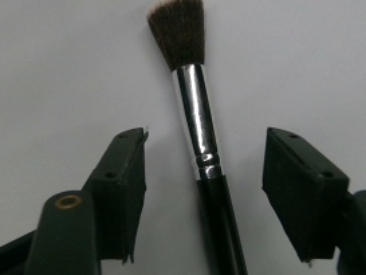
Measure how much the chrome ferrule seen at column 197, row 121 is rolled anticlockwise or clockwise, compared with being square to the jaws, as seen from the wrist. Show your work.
Ends: upper column 186, row 65; lower column 208, row 178
Axis, lower to upper (right, down, forward): x=-0.18, y=-0.97, z=0.14
Fingers: x=-0.03, y=-0.31, z=0.95
Result: Anticlockwise by 11°

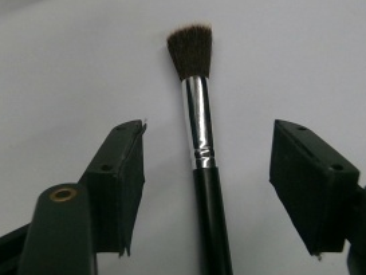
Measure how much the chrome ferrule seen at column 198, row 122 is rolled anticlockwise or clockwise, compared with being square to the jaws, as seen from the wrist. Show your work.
Ends: upper column 193, row 76; lower column 204, row 168
Axis, lower to upper (right, down, forward): x=-0.09, y=-0.95, z=0.30
Fingers: x=-0.02, y=-0.34, z=0.94
Result: Anticlockwise by 6°

